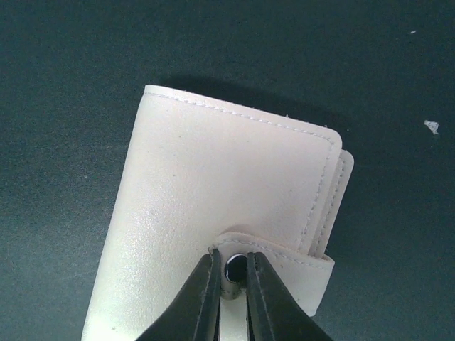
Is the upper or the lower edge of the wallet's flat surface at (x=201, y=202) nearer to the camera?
the upper edge
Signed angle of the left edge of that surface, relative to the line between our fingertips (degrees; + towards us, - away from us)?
-1
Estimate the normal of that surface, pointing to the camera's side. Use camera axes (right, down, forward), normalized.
x=-0.02, y=0.07, z=-1.00
